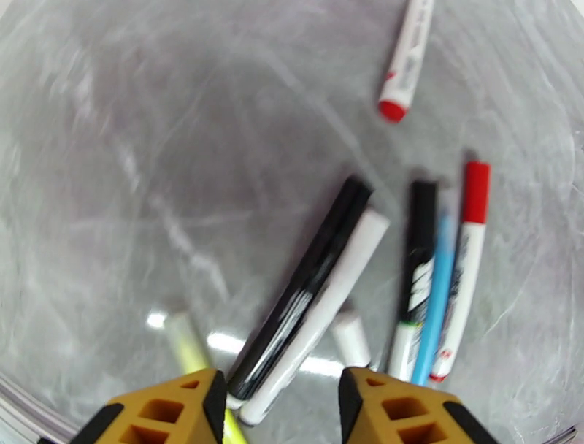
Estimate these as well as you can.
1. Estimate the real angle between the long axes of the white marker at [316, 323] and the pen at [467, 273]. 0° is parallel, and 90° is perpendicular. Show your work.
Ends: upper [381, 214]; lower [245, 423]
Axis, lower to upper (right, down, forward): (0.51, -0.86, 0.00)
Other ends: upper [478, 161]; lower [438, 381]
Other axis, lower to upper: (0.11, -0.99, -0.04)
Result: 24 degrees.
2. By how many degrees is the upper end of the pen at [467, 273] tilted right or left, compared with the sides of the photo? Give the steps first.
Ends: upper [478, 161]; lower [438, 381]
Result: 10 degrees right.
